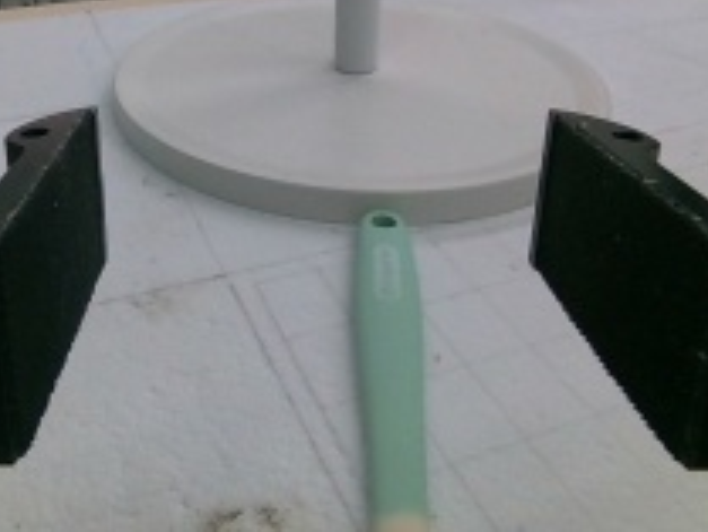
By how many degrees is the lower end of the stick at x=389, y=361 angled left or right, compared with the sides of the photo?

right by 3 degrees

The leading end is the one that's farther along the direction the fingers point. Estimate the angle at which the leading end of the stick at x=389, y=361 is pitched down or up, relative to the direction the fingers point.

up by 13 degrees

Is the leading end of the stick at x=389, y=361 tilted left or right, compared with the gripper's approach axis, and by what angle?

right by 7 degrees

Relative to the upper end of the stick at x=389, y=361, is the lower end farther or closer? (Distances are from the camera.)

closer

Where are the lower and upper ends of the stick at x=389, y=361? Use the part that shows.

x=398, y=531 and x=382, y=211

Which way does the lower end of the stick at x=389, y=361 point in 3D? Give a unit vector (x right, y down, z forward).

(-0.01, 0.66, -0.75)

